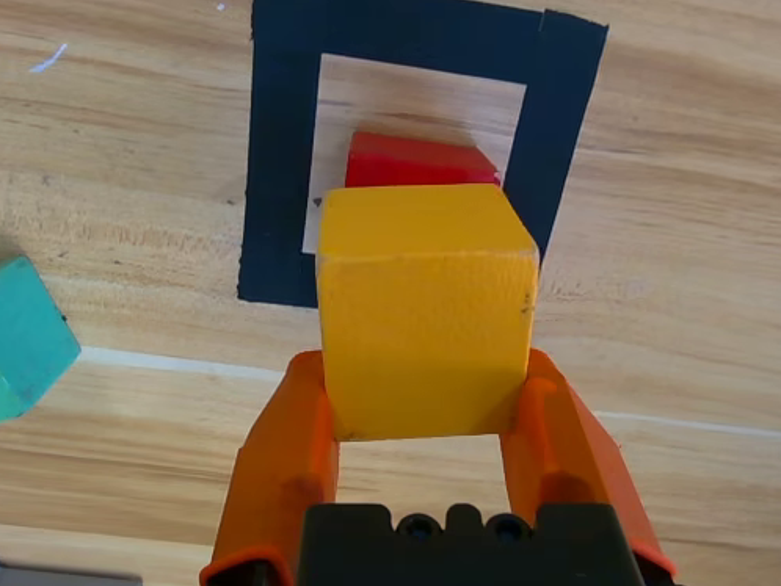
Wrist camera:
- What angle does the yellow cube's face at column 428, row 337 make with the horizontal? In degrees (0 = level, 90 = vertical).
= 5°
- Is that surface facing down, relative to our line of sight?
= Yes
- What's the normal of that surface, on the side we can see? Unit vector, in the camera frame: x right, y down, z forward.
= (0.05, 0.46, -0.89)
